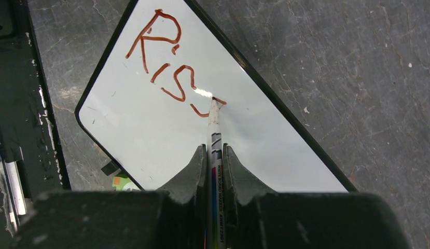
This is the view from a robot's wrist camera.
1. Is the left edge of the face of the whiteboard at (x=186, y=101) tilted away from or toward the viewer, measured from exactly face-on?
away
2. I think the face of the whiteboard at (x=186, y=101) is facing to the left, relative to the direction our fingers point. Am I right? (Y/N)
Y
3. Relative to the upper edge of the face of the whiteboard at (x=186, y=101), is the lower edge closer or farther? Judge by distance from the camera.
farther
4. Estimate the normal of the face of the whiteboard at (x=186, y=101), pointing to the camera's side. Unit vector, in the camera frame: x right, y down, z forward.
[-0.42, 0.44, -0.80]
